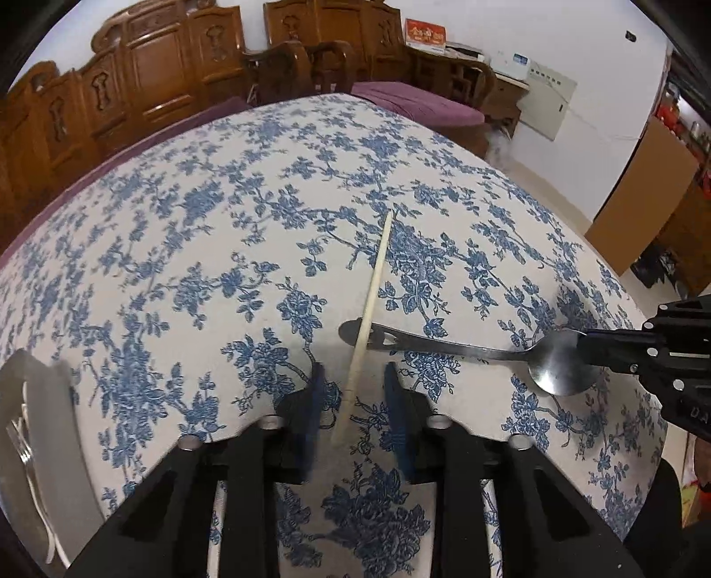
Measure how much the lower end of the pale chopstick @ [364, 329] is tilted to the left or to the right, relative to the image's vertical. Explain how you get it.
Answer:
Ends: lower [336, 446]; upper [390, 210]
Result: 13 degrees left
